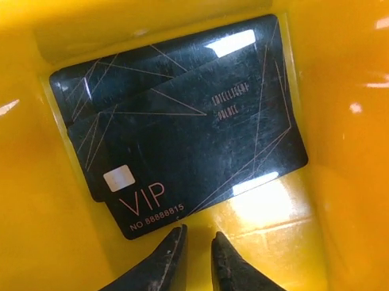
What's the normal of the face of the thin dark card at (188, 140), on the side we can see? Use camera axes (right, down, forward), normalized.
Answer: x=0.07, y=0.09, z=-0.99
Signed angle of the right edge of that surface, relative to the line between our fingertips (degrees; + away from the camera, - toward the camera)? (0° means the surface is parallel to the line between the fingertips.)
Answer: 5
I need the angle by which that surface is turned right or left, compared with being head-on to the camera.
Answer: Right by 3°.
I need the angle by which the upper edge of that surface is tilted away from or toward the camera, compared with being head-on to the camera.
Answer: Toward by 5°.
